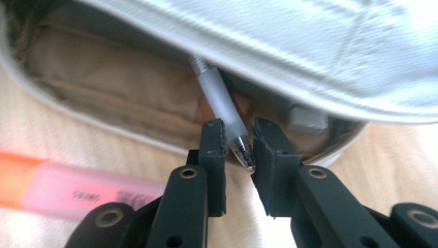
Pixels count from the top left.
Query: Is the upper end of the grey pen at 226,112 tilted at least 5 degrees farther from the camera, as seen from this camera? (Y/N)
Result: Y
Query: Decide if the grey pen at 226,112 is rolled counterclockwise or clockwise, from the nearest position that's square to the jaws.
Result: CCW
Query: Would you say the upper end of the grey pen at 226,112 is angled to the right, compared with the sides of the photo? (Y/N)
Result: N
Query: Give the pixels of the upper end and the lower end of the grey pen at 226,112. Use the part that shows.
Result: 197,53 and 254,171
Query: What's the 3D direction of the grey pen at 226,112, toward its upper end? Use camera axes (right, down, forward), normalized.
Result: x=-0.39, y=-0.86, z=0.33
